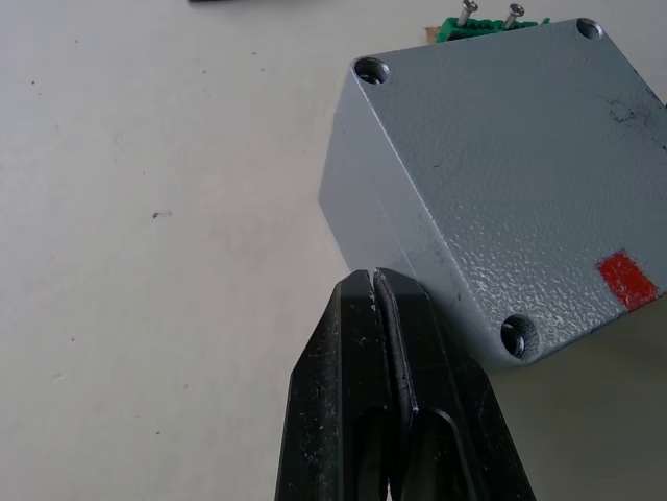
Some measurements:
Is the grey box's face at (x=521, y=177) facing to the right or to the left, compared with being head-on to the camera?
right
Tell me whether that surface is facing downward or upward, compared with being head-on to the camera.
up
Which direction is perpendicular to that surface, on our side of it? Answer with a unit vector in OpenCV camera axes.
(0.17, -0.34, -0.93)
